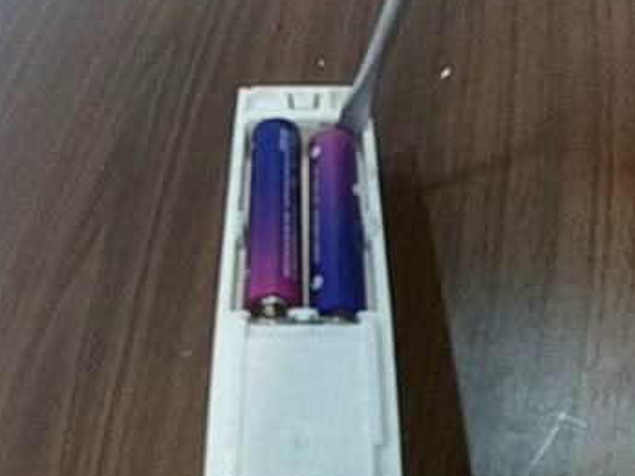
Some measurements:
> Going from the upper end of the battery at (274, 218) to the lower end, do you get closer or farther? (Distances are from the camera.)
Closer
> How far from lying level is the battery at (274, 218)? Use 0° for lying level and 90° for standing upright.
5 deg
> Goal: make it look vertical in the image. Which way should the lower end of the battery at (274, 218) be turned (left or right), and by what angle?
0 deg
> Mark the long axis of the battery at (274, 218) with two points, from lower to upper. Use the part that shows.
(274, 317) and (274, 119)
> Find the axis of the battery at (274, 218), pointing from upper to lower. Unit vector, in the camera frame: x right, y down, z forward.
(0.04, 0.81, -0.58)
